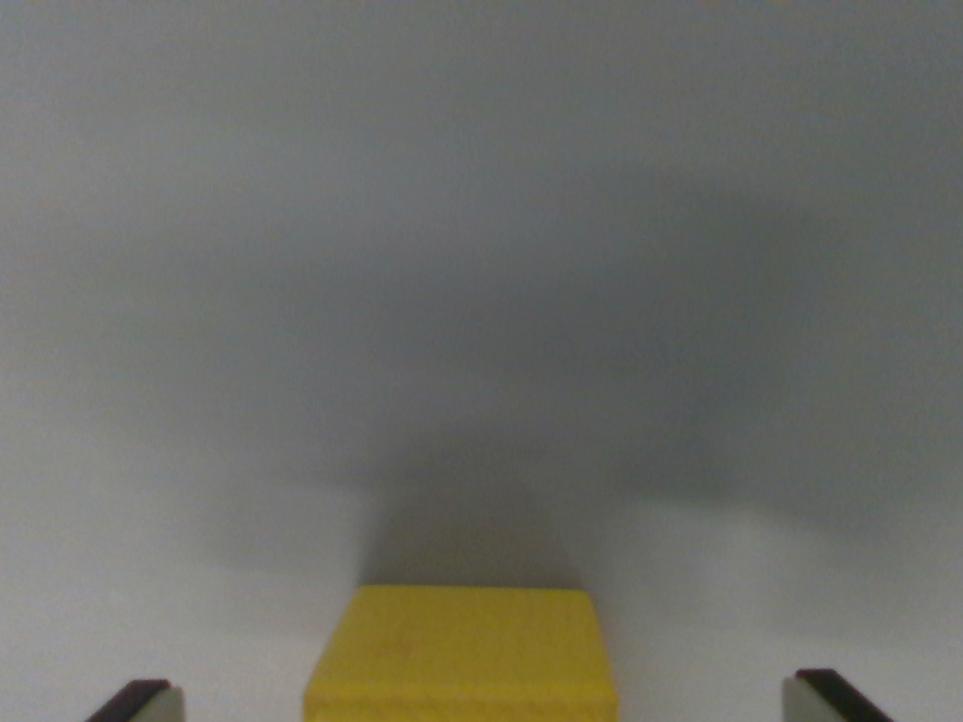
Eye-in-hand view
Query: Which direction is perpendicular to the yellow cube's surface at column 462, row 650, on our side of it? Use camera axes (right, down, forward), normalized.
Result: [0.04, -1.00, -0.09]
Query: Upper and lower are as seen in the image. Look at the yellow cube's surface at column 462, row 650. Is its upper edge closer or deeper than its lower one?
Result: Deeper.
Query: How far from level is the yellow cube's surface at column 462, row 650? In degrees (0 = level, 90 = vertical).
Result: 90°.
